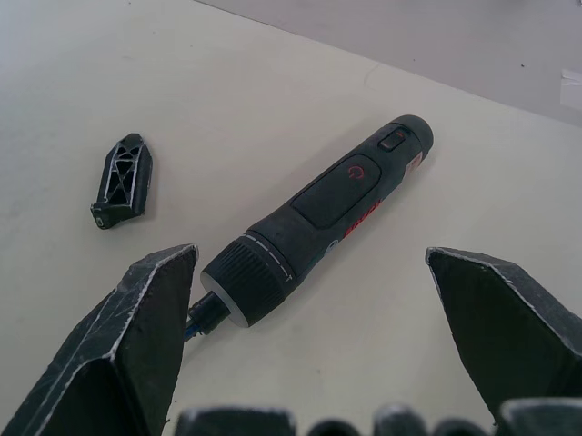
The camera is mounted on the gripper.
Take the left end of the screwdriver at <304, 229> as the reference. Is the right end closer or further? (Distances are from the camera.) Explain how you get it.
Ends: right <425, 122>; left <184, 337>
Axis, left to right (right, down, forward): (0.68, -0.58, 0.45)
Result: further
